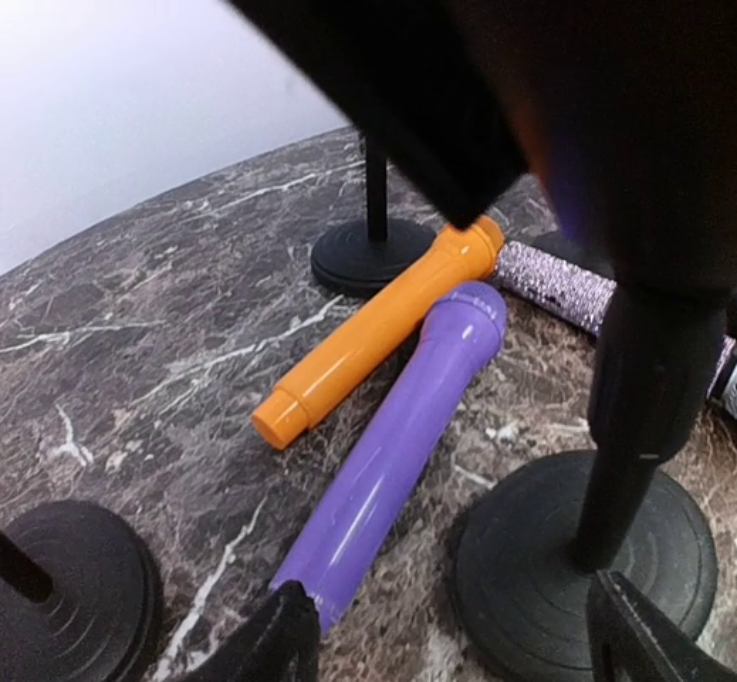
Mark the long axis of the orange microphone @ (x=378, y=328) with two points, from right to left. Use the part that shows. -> (x=495, y=222) and (x=263, y=437)
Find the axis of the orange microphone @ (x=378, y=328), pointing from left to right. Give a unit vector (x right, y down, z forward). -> [0.62, -0.58, 0.53]
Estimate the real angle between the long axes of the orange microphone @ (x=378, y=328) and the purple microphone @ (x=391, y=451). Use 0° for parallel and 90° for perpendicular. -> 10 degrees.
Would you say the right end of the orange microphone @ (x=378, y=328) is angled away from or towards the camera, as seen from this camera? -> Away.
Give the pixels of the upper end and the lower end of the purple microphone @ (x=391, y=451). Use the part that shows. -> (x=486, y=284) and (x=296, y=617)
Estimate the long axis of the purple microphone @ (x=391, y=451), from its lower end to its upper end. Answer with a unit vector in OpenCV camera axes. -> [0.47, -0.63, 0.61]
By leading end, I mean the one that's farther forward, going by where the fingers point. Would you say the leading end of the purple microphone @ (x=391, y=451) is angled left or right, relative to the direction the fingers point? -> Right.
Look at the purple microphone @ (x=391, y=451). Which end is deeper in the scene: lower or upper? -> Upper.
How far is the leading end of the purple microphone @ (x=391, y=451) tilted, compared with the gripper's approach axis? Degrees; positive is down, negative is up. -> -19
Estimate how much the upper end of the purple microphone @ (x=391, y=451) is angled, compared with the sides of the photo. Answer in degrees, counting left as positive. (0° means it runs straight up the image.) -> -30
